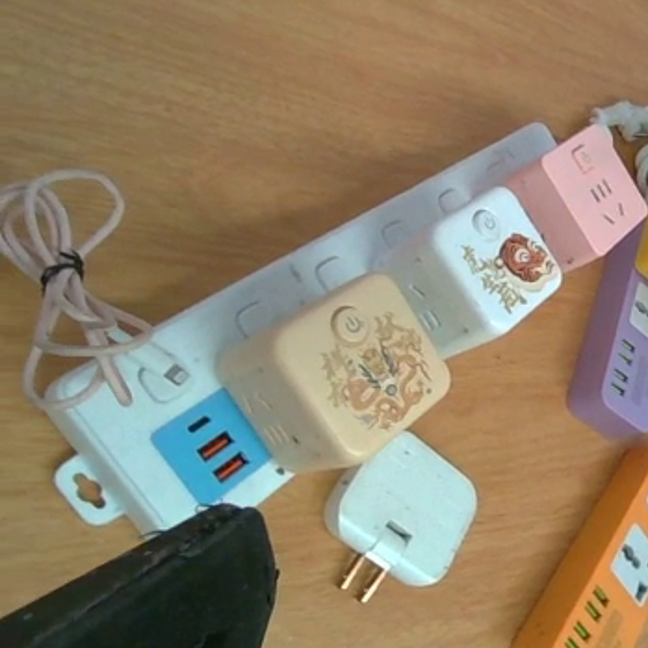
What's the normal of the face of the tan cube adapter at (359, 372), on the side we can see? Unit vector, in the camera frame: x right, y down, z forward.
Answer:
[0.41, -0.21, -0.89]
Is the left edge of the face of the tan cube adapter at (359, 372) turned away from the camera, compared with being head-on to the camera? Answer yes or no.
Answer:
No.
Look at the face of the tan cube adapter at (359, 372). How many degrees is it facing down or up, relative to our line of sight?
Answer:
Up by 10 degrees.
